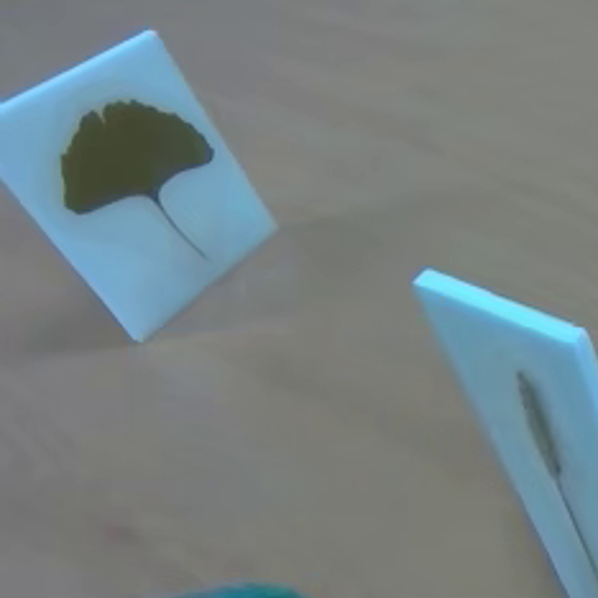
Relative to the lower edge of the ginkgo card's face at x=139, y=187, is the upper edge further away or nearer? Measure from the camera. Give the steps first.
Normal (right, down, forward): x=0.62, y=0.26, z=-0.74
Result: Nearer.
